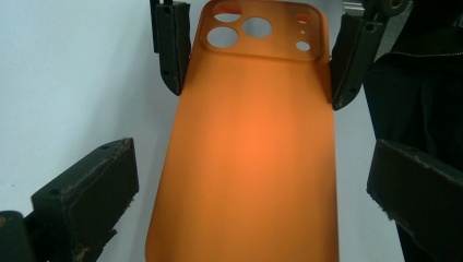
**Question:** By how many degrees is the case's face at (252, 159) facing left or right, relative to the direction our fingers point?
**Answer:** right by 3 deg

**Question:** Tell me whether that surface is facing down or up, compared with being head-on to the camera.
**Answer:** up

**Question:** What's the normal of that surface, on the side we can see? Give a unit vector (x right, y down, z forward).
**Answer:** [0.04, -0.41, -0.91]

